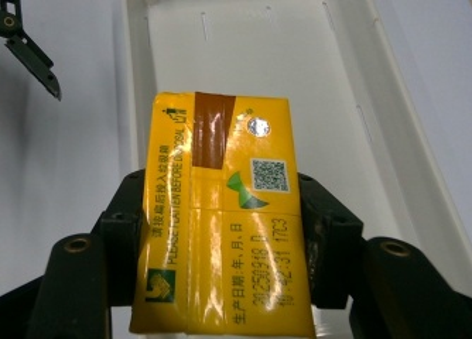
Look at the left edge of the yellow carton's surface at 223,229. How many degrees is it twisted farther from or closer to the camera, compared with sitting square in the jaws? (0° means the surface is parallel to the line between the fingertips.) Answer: 0 deg
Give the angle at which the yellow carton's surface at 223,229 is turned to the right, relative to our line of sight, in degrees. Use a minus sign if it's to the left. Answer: 7
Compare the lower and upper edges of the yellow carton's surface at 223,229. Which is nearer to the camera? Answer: lower
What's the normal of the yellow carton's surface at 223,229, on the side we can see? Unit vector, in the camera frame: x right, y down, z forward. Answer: (0.15, -0.36, -0.92)
